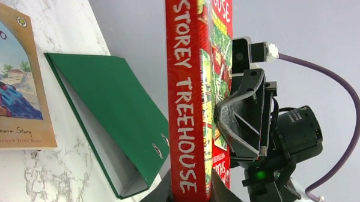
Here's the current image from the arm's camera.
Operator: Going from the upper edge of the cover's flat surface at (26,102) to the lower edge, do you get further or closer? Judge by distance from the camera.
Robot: Closer
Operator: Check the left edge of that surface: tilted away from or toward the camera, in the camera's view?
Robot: Toward
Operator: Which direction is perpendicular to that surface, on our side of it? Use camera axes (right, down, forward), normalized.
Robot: x=0.85, y=-0.37, z=-0.36
